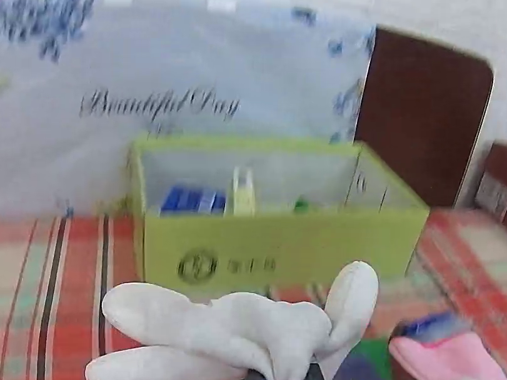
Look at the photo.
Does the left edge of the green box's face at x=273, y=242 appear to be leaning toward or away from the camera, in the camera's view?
Toward.

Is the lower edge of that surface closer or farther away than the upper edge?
Farther away.

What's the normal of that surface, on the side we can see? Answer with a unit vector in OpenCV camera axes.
(0.25, 0.52, -0.82)

